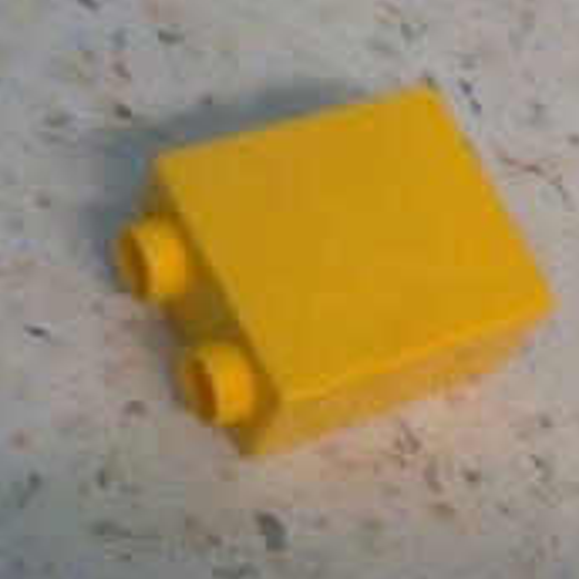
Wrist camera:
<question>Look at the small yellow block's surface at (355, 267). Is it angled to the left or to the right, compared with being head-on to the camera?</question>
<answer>right</answer>
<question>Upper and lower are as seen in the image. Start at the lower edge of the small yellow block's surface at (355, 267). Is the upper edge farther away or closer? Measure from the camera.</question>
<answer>farther away</answer>
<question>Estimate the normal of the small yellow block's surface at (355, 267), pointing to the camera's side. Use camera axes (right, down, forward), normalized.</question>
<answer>[0.28, -0.50, -0.82]</answer>
